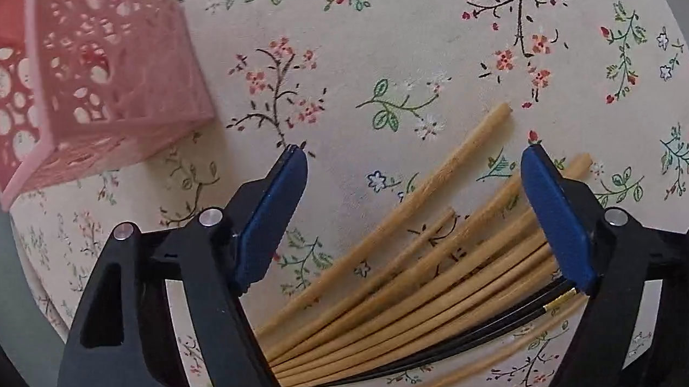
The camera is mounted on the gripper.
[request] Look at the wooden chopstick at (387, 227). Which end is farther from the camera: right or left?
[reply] left
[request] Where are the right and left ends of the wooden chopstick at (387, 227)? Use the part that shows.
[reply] (507, 104) and (257, 334)
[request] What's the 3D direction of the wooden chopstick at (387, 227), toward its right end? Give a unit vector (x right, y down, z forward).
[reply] (0.66, -0.67, -0.34)
